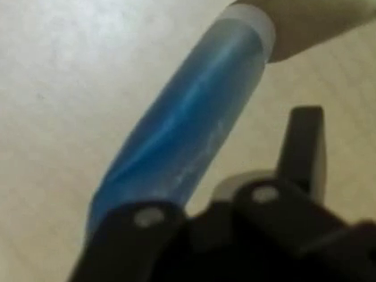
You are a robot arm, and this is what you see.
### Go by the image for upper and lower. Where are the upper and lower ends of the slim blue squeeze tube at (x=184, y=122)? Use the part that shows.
(x=264, y=12) and (x=95, y=242)

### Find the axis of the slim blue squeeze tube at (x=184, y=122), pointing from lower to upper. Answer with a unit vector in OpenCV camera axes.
x=0.32, y=-0.49, z=0.81

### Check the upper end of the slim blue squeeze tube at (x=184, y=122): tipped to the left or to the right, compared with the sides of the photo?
Right.

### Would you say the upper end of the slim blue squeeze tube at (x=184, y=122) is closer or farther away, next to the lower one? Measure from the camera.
Farther away.

